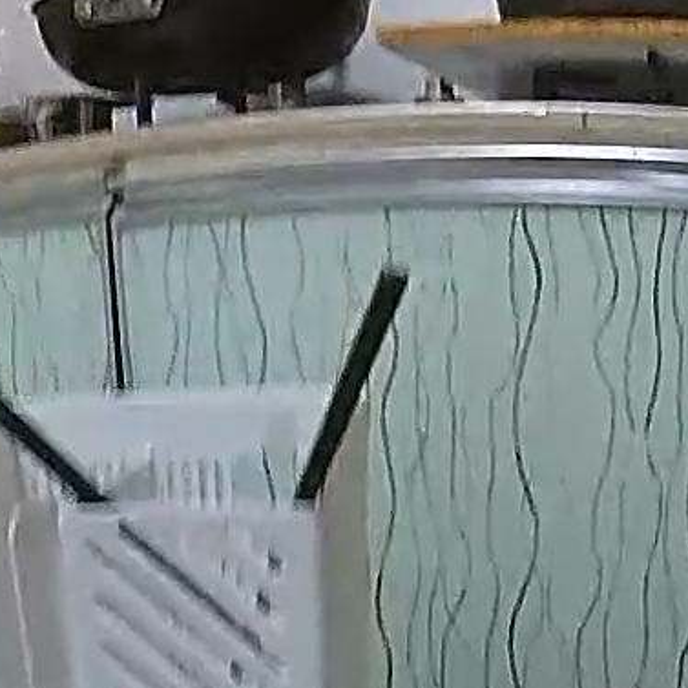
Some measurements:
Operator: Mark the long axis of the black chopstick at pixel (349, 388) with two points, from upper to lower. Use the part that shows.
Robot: (398, 269) and (300, 507)
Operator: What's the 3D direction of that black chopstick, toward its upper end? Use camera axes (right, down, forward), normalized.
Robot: x=0.28, y=-0.73, z=-0.63
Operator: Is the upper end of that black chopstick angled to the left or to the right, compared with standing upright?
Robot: right
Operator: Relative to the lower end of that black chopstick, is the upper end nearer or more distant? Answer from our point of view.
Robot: nearer
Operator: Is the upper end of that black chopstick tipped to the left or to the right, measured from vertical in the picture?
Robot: right
